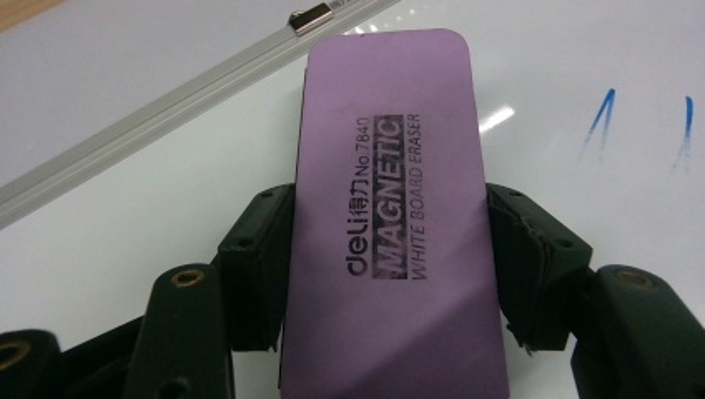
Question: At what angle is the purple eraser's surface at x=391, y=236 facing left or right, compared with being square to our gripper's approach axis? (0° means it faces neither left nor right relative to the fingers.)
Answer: 4° left

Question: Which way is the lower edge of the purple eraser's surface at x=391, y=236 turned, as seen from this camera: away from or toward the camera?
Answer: Toward the camera

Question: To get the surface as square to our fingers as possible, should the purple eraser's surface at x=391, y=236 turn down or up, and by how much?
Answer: Turn it 35° down

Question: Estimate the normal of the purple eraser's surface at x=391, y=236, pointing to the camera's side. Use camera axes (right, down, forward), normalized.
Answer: x=-0.06, y=-0.29, z=-0.96

